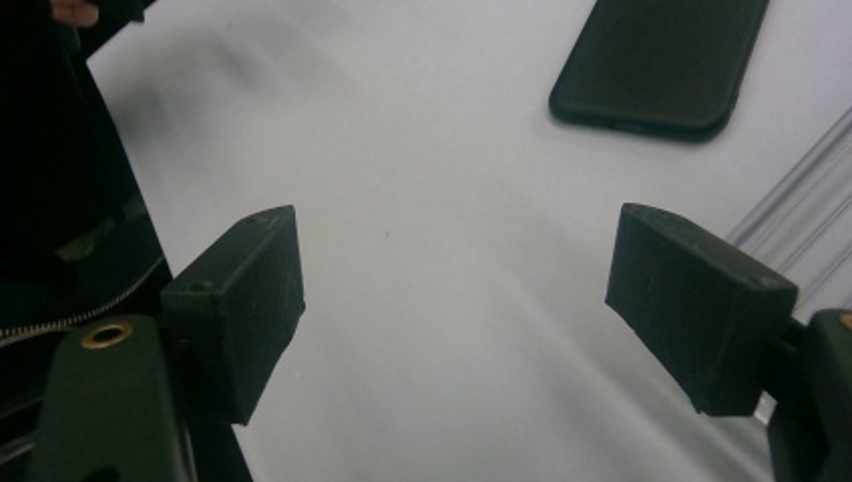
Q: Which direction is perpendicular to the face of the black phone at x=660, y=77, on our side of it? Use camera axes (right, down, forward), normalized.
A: (-0.31, -0.46, -0.83)
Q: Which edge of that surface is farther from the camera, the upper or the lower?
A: The upper edge
